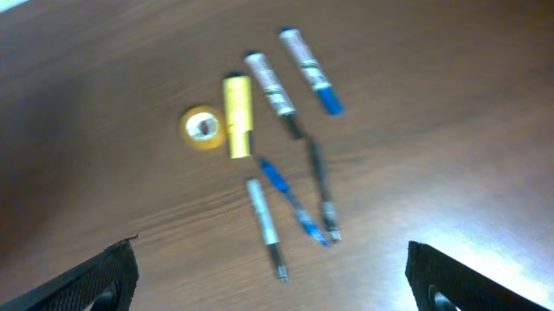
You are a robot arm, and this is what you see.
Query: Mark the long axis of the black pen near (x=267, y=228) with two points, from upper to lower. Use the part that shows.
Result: (x=251, y=178) and (x=285, y=282)
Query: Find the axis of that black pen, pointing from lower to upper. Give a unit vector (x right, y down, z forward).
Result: x=-0.32, y=-0.94, z=0.11
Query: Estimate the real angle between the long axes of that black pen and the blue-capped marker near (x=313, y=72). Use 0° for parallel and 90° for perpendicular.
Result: 11°.
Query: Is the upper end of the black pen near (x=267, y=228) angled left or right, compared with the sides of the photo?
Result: Left.
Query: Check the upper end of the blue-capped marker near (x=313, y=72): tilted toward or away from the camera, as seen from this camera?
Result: Away.
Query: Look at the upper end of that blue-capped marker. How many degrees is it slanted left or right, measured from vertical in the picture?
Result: 32° left.
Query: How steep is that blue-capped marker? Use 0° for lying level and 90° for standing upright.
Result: 1°.
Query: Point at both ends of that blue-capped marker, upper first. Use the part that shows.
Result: (x=285, y=27) and (x=339, y=114)
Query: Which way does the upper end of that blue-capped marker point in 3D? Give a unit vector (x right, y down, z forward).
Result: x=-0.48, y=-0.86, z=0.15
